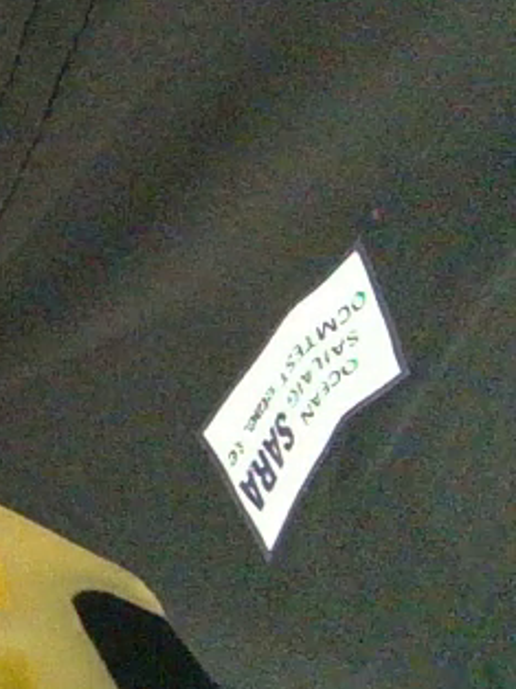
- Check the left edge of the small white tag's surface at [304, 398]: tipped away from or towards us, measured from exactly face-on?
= towards
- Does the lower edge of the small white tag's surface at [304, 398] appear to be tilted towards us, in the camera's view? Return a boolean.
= false
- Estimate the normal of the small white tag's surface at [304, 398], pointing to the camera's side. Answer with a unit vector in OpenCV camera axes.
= [0.81, 0.31, -0.49]
